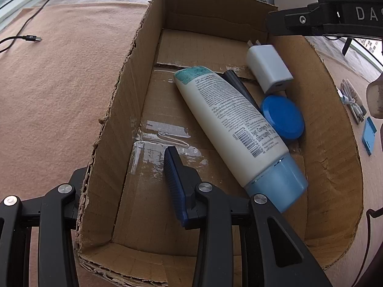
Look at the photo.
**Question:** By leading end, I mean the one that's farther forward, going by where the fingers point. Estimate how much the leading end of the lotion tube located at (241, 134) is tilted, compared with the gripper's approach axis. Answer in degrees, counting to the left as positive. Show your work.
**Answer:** Ends: upper (182, 66); lower (290, 206)
Axis, lower to upper (right, down, forward): x=-0.49, y=-0.77, z=0.42
Fingers: x=-0.28, y=-0.45, z=0.85
Result: 20

